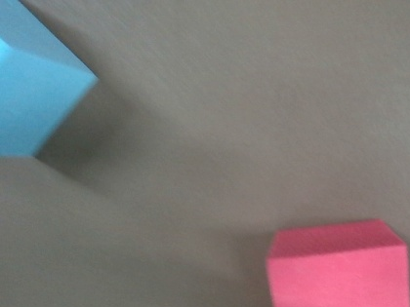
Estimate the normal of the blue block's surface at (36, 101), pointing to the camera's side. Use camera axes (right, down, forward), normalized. x=0.69, y=0.71, z=-0.15
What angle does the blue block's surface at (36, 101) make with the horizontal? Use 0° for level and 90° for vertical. 88°
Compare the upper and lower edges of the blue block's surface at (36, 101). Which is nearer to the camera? Upper
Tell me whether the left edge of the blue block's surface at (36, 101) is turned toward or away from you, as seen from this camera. Toward
